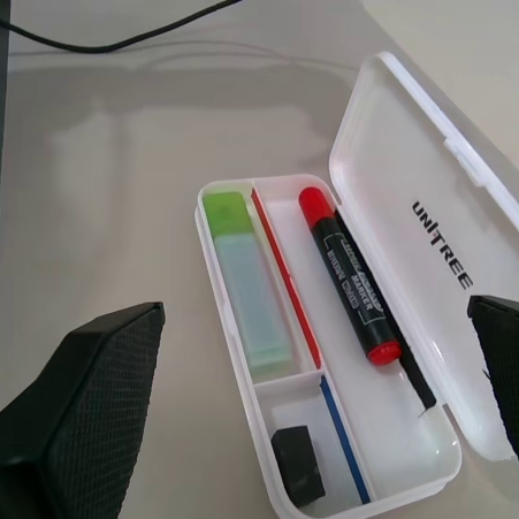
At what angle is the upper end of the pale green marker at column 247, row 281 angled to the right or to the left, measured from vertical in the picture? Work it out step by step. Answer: Ends: upper column 220, row 190; lower column 275, row 371
Result: to the left by 17°
